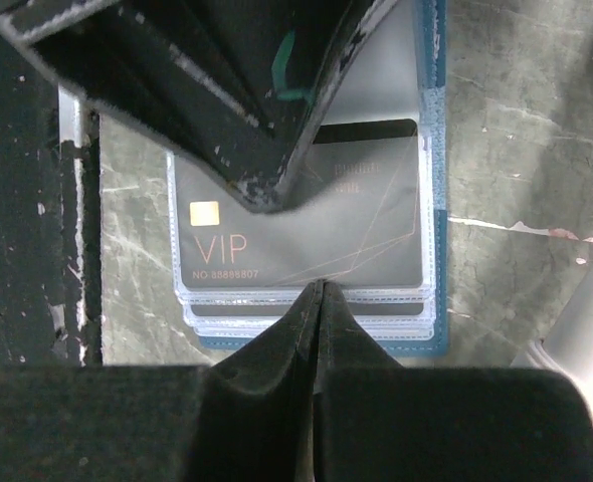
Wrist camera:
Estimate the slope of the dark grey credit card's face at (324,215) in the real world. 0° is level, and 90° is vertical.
8 degrees.
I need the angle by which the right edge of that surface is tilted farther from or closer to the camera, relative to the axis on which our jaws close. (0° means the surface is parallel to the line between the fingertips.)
4 degrees closer.
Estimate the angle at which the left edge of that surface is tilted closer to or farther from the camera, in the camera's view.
6 degrees farther.
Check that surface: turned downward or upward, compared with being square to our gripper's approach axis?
Up.
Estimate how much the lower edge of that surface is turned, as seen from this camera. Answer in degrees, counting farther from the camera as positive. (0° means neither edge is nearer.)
4
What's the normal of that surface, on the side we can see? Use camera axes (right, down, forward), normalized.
x=-0.17, y=0.12, z=-0.98
